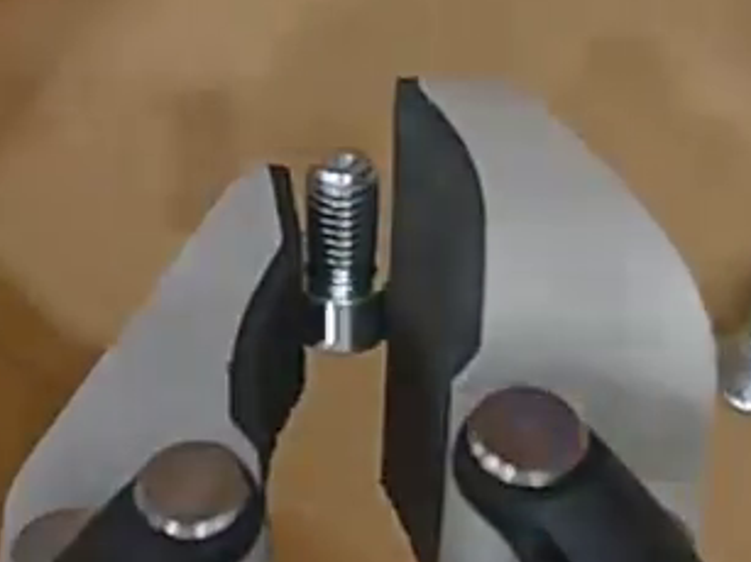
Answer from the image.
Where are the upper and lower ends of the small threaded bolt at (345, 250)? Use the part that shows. (342, 150) and (347, 352)
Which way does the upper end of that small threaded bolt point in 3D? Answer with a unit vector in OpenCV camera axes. [-0.03, -0.98, -0.19]
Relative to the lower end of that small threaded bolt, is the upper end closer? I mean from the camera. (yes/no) yes
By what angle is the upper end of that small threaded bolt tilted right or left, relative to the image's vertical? 1° left
